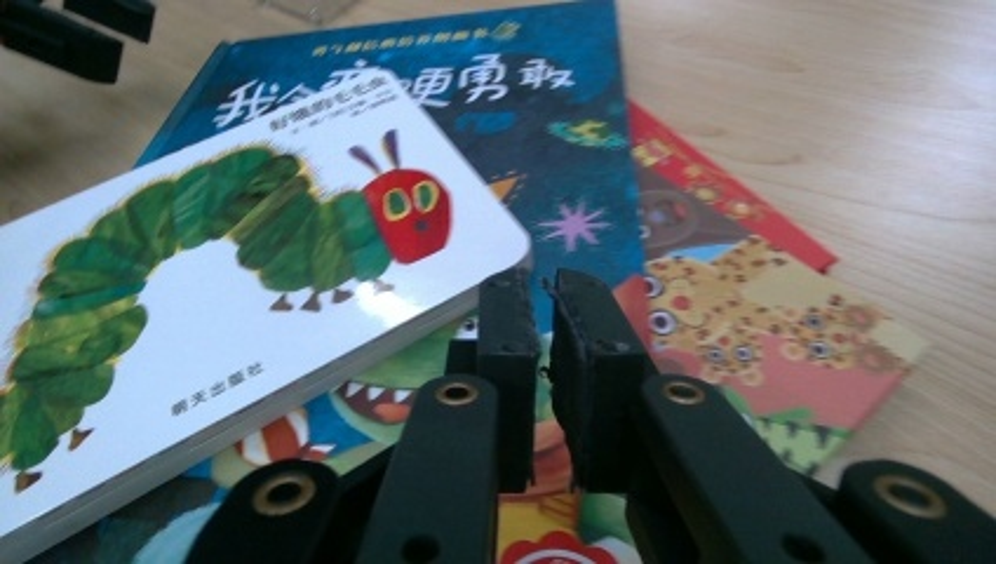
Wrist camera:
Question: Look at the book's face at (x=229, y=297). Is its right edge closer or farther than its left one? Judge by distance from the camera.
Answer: closer

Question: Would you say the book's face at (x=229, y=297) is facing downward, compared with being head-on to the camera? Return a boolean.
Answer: false

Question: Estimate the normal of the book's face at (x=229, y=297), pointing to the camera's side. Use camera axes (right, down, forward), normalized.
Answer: [-0.12, -0.55, -0.82]

